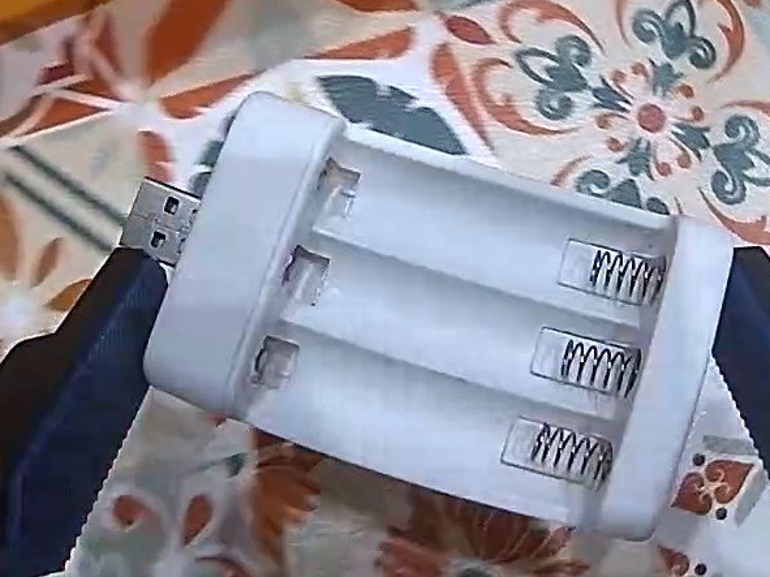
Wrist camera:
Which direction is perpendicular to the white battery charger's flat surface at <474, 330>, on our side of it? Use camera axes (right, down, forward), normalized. (-0.09, -0.14, -0.99)
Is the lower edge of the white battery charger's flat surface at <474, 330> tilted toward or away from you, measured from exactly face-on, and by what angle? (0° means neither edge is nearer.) Toward by 5 degrees.
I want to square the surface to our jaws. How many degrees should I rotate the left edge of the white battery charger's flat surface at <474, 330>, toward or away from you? Turn it toward me by 3 degrees.
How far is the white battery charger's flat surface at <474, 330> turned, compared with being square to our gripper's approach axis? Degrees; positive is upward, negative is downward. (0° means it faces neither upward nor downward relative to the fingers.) 40
